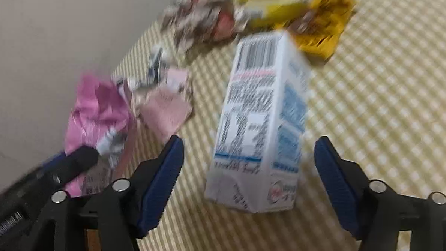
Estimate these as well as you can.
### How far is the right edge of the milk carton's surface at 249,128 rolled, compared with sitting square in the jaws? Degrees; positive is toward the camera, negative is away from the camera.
30

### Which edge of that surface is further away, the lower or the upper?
The upper edge.

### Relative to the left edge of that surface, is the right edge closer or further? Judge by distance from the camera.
Closer.

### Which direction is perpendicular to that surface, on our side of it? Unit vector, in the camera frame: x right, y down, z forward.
x=-0.58, y=-0.29, z=-0.76

